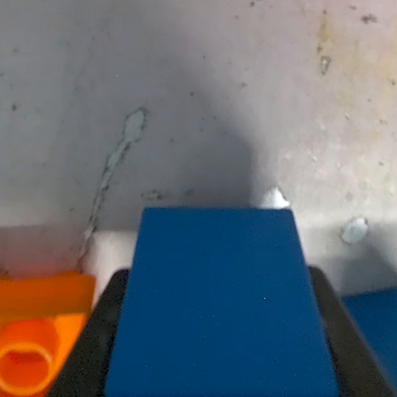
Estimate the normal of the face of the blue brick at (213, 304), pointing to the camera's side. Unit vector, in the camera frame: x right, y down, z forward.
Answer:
[0.00, -0.85, -0.53]
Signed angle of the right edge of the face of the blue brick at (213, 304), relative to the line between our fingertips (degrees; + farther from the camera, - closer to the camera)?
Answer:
1
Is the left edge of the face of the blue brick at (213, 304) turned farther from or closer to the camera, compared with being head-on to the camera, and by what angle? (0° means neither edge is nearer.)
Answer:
closer to the camera by 1°
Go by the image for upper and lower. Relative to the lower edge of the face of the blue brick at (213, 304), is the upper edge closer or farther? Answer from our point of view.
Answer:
farther
